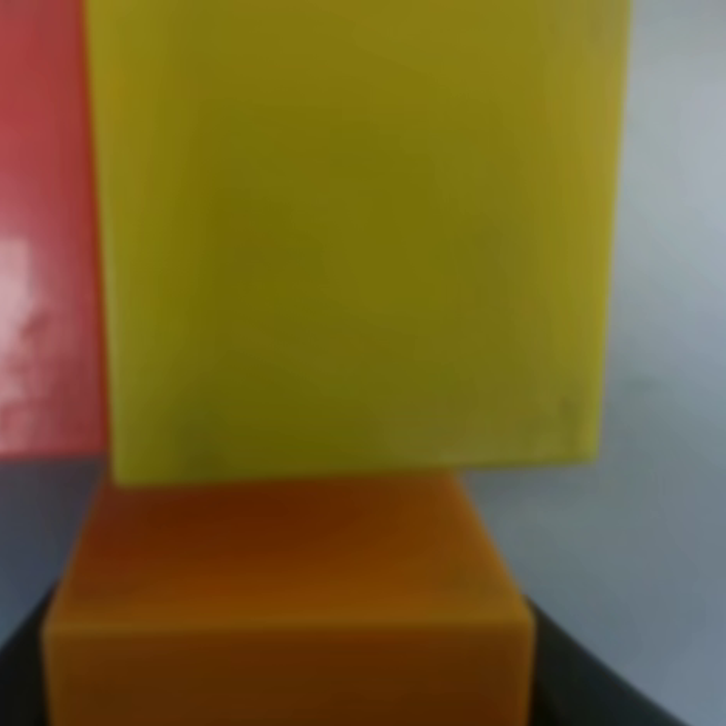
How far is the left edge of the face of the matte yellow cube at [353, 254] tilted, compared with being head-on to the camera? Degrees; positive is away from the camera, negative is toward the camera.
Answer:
-8
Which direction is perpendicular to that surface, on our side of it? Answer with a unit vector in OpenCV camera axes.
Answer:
[0.15, 0.17, -0.97]
